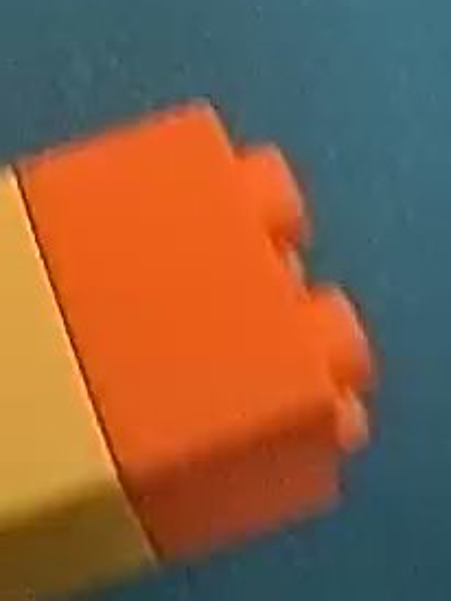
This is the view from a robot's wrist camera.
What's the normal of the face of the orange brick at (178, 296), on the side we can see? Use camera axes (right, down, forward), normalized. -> x=-0.04, y=-0.39, z=-0.92
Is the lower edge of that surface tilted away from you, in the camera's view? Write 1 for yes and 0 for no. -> 0
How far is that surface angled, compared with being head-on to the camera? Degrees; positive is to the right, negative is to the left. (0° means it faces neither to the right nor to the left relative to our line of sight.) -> -4
